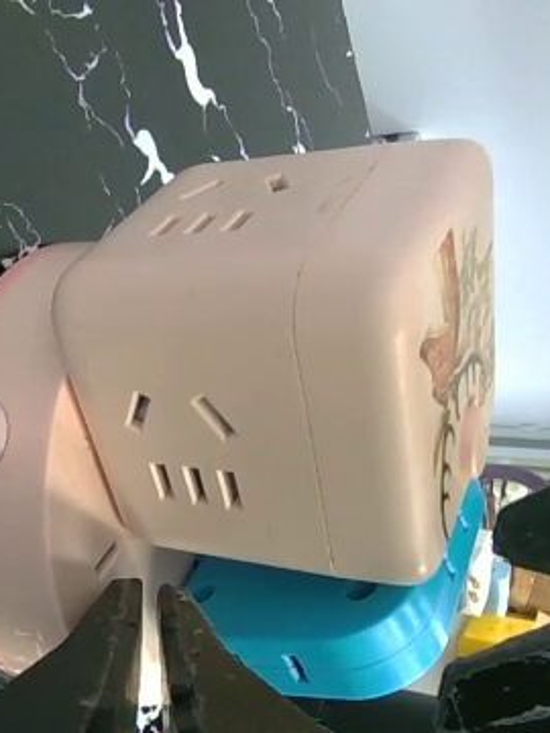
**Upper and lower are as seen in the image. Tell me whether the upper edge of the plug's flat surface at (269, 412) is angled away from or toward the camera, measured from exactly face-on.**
toward

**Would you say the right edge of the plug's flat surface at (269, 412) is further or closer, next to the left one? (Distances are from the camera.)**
closer

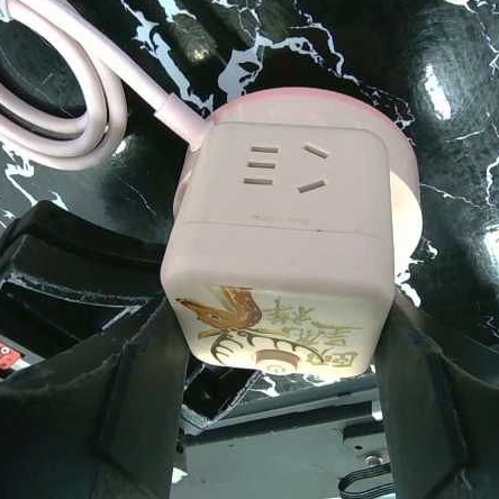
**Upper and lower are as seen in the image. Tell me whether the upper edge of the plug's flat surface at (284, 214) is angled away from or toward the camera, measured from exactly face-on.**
away

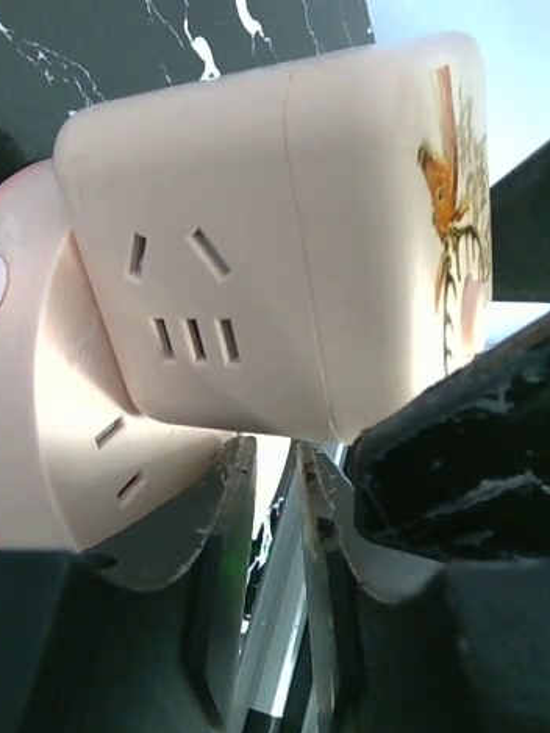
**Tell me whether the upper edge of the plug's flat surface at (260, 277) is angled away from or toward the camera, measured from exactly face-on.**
toward

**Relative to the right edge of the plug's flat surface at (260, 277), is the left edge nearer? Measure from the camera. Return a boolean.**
false

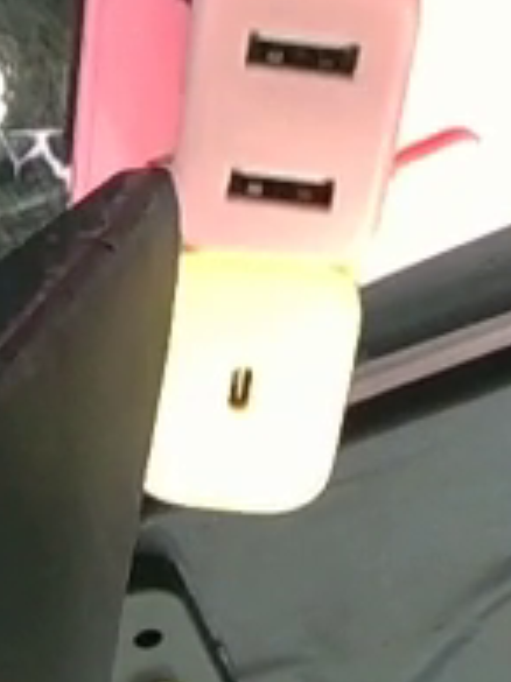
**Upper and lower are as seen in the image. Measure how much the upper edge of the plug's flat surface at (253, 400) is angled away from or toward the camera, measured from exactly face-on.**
toward by 40 deg

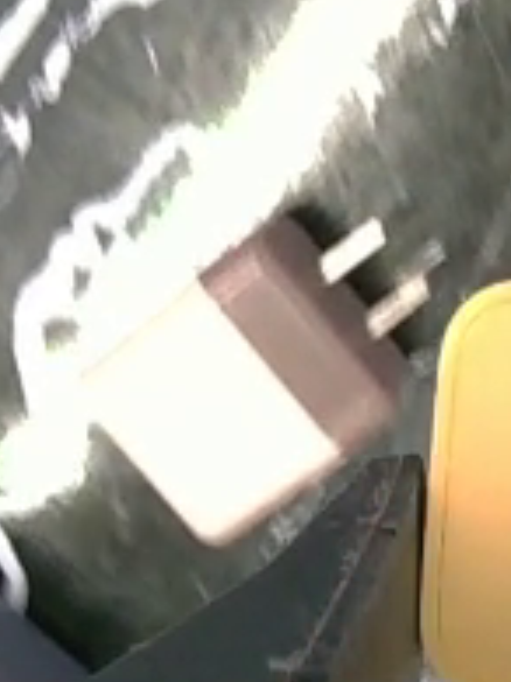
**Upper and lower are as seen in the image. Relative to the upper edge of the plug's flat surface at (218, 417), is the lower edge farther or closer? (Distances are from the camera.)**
farther

